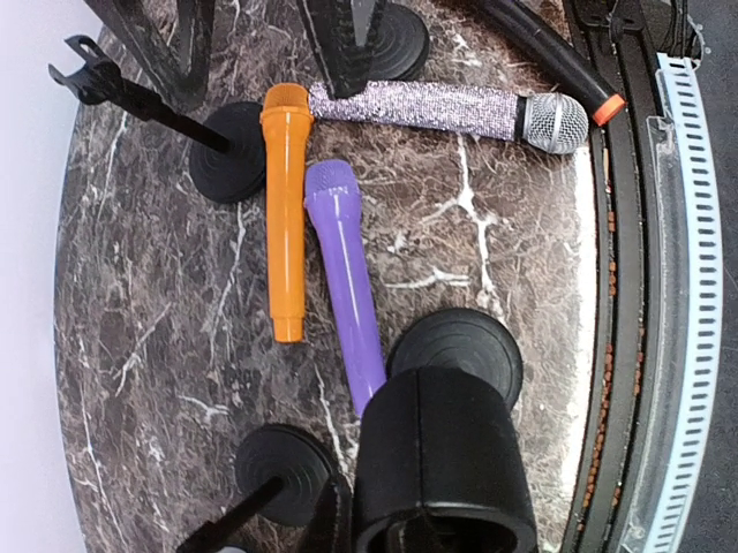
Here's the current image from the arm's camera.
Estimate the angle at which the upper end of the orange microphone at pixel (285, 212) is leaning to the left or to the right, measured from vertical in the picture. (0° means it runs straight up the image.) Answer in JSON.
{"direction": "none", "degrees": 0}
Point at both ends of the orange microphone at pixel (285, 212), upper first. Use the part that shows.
(288, 83) and (288, 341)
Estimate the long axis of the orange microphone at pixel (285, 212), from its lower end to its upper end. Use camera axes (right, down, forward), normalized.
x=-0.01, y=-1.00, z=-0.05
